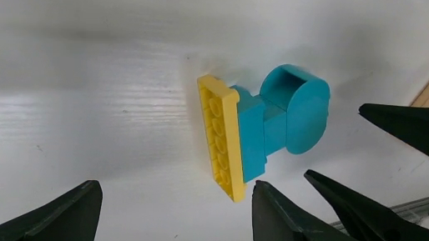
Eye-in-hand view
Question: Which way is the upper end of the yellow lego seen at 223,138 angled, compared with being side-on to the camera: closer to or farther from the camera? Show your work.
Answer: Ends: upper 214,73; lower 231,202
Axis, lower to upper (right, down, forward): x=-0.13, y=-0.84, z=-0.53
Result: closer

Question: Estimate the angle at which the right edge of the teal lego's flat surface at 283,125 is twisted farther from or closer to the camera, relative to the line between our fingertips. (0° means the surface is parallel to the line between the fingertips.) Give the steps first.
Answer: Normal (right, down, forward): x=0.50, y=0.43, z=-0.75
Line between the fingertips: x=0.99, y=0.01, z=0.10
Result: farther by 25 degrees

